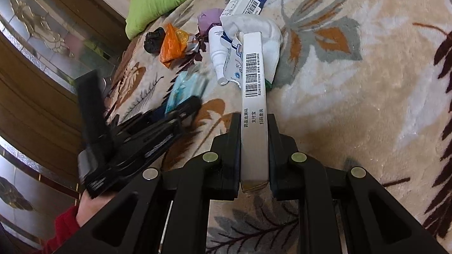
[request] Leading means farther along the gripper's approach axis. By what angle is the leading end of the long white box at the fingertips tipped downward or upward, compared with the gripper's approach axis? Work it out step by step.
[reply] Ends: upper x=252, y=31; lower x=255, y=192
Axis, lower to upper (right, down, forward): x=0.05, y=-0.93, z=0.36
Fingers: x=0.11, y=-0.53, z=0.84
Result: up by 37°
